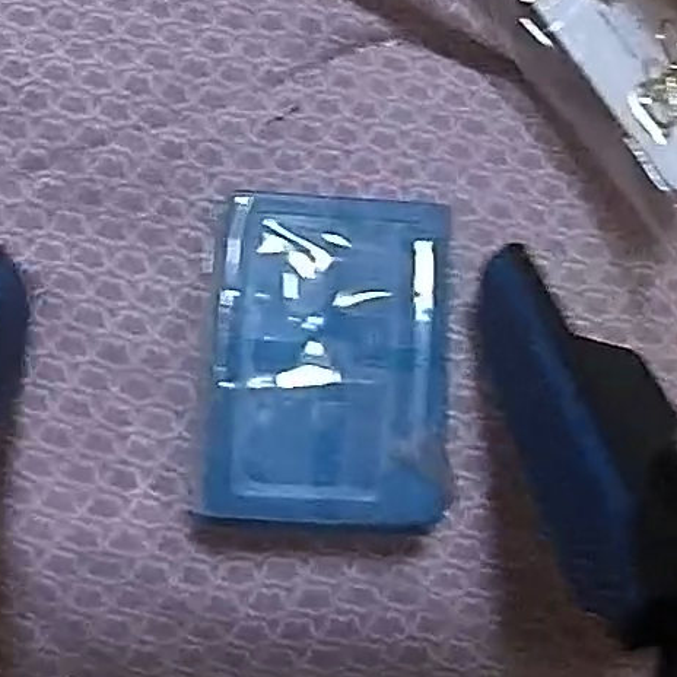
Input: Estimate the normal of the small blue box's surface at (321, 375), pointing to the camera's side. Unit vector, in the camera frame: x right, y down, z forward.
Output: (0.17, -0.13, -0.98)
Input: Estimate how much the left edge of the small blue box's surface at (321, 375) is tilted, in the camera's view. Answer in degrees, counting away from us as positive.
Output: -9
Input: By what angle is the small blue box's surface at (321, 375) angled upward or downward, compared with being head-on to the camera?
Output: 5° up.
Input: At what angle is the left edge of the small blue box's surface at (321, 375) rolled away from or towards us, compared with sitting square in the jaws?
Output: 4° towards.
